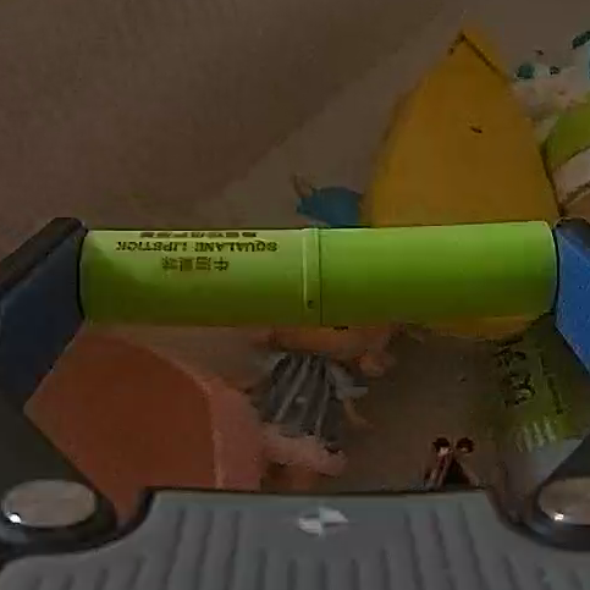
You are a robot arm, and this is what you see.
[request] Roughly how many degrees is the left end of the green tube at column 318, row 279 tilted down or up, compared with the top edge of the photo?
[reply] 2 degrees down
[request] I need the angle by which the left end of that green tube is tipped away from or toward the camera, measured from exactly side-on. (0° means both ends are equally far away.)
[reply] 0 degrees
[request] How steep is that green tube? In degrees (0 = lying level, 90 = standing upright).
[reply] 2 degrees
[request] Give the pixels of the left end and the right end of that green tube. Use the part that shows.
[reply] column 80, row 280 and column 556, row 265
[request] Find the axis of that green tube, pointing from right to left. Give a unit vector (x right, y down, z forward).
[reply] (-1.00, 0.03, 0.03)
